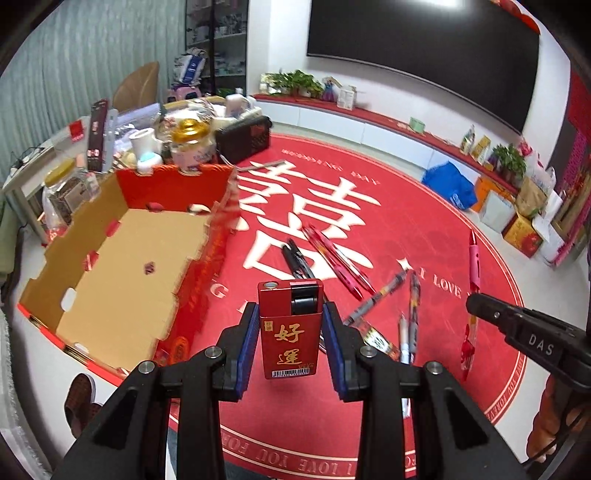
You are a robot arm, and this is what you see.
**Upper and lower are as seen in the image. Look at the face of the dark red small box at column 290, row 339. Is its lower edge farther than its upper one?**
Yes.

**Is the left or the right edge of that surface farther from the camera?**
Right.

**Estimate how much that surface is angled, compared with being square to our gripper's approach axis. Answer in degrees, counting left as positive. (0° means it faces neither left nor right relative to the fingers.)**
-7

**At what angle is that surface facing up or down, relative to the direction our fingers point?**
Down by 3°.

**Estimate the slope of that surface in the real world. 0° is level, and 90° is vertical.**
59°.

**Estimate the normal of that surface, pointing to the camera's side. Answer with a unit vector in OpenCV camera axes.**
x=0.16, y=0.27, z=-0.95

